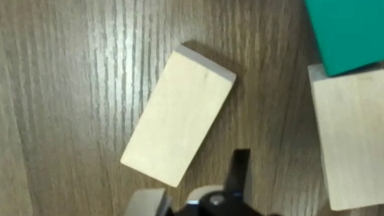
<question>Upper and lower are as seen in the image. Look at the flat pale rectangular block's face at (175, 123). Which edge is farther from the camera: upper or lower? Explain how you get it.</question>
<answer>Normal (right, down, forward): (-0.23, 0.30, -0.93)
Result: the lower edge</answer>
